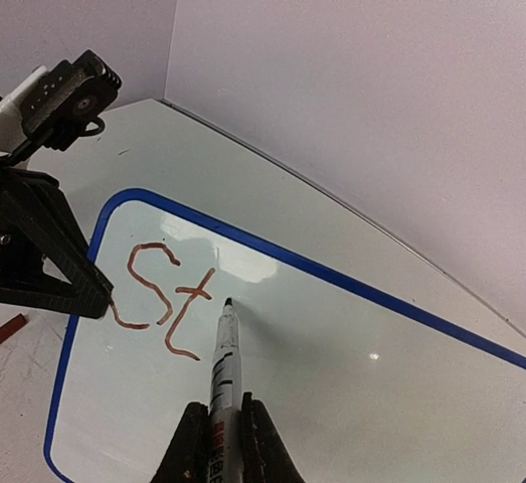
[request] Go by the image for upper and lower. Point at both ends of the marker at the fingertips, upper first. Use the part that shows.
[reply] column 228, row 298 and column 223, row 482
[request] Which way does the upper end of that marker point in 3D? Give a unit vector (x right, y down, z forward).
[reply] x=-0.08, y=-0.35, z=0.93
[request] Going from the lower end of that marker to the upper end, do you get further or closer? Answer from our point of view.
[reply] further
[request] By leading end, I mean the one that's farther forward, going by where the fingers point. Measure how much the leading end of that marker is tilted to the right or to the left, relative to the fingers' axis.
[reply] 2 deg right
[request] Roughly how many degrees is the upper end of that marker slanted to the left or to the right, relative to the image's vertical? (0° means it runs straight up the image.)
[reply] 2 deg right
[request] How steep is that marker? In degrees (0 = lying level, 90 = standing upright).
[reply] 22 deg
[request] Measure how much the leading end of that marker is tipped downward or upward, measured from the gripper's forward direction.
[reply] 6 deg down
